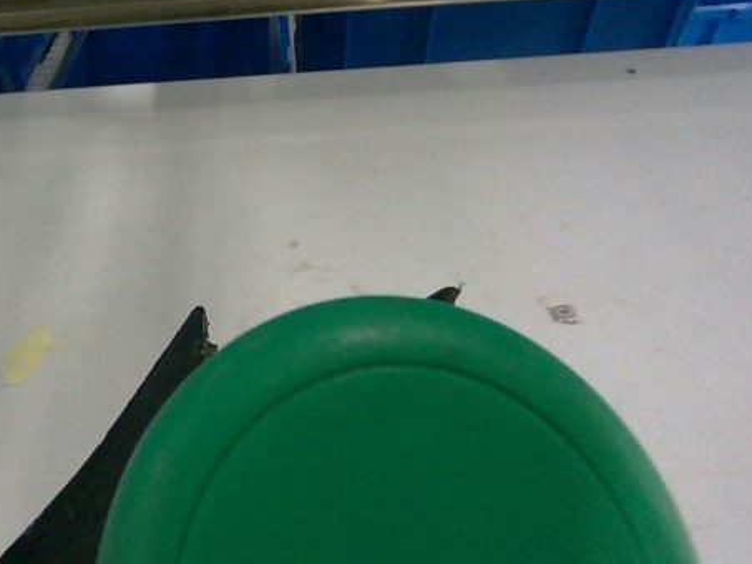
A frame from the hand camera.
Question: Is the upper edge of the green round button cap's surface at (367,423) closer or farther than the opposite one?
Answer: farther

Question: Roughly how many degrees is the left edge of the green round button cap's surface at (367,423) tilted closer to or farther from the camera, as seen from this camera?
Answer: closer by 5°

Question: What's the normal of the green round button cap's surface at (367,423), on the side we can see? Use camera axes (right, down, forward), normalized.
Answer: (0.09, -0.49, -0.87)

